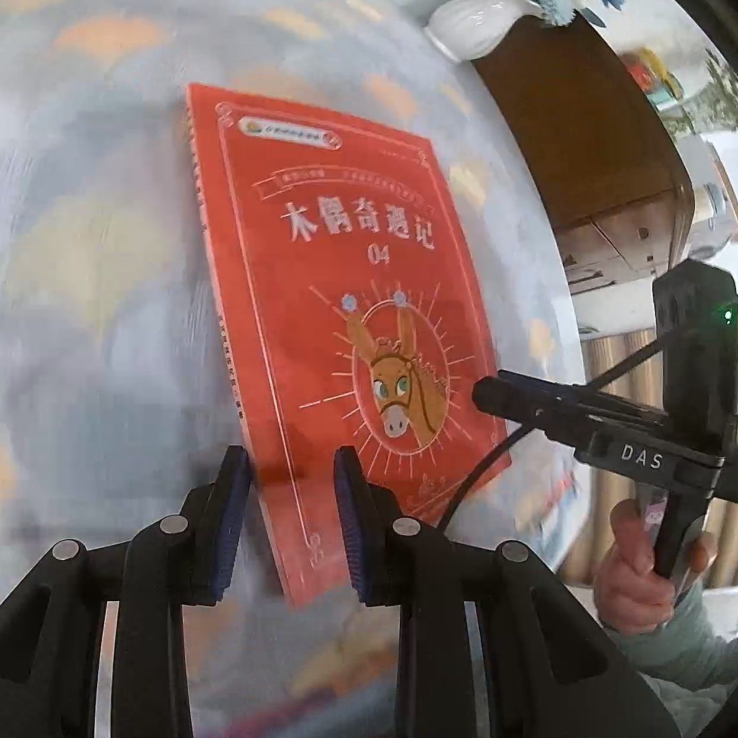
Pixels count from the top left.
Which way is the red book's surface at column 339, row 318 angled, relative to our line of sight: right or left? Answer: right
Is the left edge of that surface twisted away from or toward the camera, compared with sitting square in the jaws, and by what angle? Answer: 29 degrees toward
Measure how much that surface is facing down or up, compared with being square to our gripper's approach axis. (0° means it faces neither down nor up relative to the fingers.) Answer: 23 degrees up
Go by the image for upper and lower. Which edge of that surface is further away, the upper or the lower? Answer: upper
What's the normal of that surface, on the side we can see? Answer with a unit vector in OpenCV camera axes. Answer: x=0.67, y=-0.10, z=-0.74
